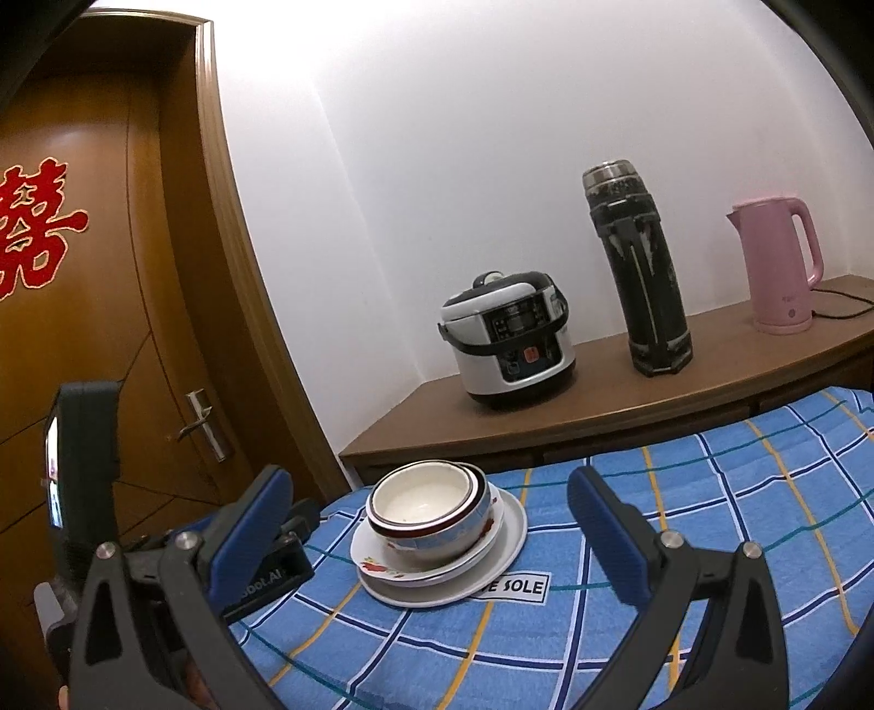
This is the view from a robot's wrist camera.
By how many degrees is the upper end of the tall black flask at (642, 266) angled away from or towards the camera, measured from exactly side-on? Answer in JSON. {"direction": "towards", "degrees": 3}
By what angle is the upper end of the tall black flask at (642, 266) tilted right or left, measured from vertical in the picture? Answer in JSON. {"direction": "left", "degrees": 17}
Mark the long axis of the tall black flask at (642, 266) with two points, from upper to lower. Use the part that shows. (602, 163) and (667, 374)
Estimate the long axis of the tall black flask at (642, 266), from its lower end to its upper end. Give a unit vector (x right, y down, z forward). x=-0.34, y=-0.93, z=-0.11
